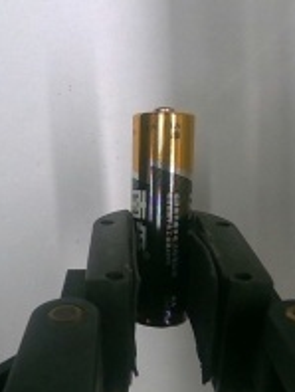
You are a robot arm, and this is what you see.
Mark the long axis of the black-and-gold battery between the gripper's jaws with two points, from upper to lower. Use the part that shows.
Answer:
(x=162, y=107) and (x=162, y=325)
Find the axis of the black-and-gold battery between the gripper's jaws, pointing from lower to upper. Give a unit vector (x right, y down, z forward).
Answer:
x=-0.01, y=-0.96, z=-0.27
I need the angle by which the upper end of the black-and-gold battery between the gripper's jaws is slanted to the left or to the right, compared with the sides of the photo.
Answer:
0 deg
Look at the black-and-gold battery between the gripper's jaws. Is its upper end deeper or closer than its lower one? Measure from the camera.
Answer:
Closer
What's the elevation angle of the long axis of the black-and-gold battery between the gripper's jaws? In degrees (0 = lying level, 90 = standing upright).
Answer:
9 deg
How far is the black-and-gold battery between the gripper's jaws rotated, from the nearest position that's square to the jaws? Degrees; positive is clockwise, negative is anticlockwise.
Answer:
-2
